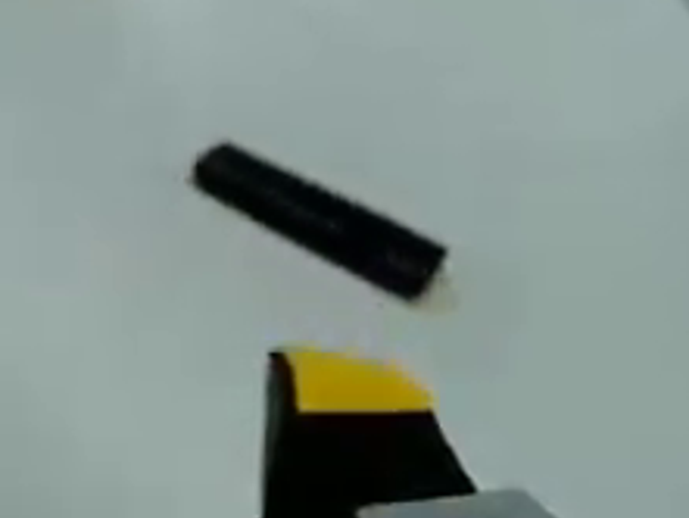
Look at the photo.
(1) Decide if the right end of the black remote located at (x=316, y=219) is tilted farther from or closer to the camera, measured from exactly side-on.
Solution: Closer.
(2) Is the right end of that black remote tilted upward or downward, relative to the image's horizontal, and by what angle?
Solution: Down by 27°.
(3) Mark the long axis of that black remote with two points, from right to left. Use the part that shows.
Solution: (x=434, y=277) and (x=199, y=158)
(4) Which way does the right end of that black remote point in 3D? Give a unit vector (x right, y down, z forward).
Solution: (0.86, 0.46, -0.21)
